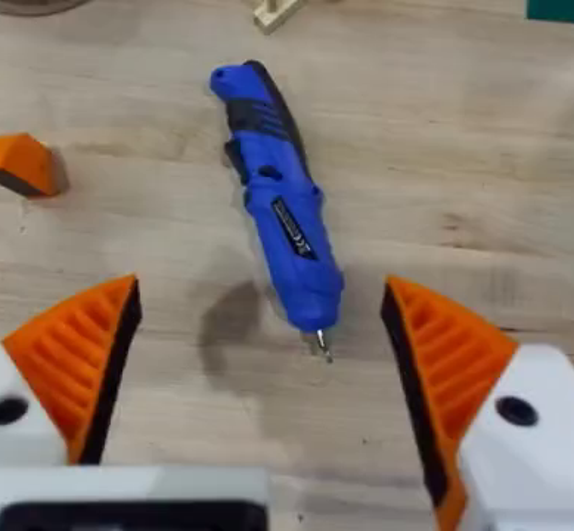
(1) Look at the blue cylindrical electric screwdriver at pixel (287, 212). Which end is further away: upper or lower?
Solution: Upper
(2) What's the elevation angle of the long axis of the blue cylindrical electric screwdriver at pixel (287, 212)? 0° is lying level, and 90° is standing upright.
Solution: 2°
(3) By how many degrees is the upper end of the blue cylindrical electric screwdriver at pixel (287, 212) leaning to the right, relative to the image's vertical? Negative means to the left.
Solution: -17
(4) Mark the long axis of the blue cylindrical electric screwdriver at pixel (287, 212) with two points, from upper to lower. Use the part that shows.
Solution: (242, 60) and (330, 360)
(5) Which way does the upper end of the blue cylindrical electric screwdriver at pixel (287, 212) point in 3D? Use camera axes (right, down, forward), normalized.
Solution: x=-0.28, y=-0.95, z=0.11
